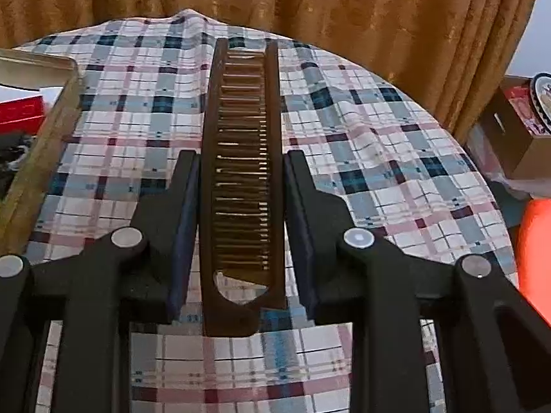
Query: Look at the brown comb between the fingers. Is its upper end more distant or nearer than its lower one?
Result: more distant
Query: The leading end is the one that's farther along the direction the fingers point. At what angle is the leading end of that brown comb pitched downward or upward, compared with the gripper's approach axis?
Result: 40 degrees up
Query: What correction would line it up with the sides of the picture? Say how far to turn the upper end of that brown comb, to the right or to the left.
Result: turn it 1 degree left
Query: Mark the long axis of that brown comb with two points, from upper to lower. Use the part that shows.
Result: 246,39 and 239,338
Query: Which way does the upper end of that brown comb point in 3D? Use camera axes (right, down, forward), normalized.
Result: x=-0.01, y=-0.97, z=0.24
